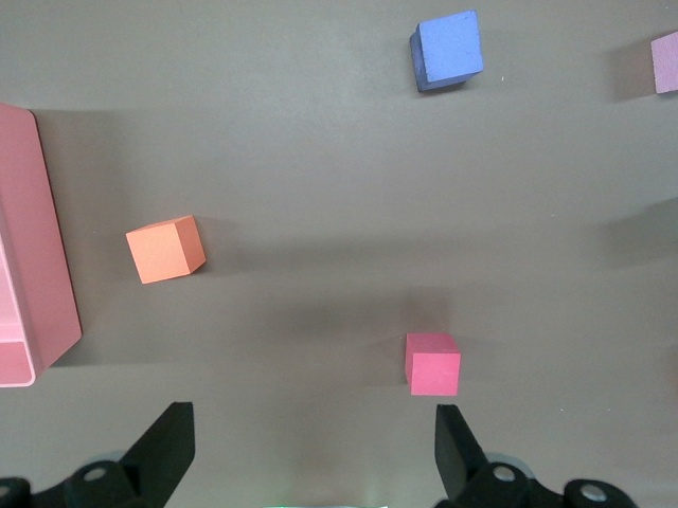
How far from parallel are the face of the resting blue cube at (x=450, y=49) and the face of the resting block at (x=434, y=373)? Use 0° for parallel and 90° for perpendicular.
4°.
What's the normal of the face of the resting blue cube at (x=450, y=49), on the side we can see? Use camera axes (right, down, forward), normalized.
[-0.06, 0.26, -0.96]
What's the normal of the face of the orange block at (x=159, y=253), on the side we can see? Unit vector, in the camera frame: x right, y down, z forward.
[0.00, 0.22, -0.98]
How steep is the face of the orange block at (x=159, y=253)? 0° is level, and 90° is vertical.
2°.
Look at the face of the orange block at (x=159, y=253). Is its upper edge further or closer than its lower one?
Closer.
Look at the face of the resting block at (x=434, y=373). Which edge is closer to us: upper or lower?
Upper.
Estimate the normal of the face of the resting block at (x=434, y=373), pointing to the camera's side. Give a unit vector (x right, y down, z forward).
[-0.03, 0.20, -0.98]
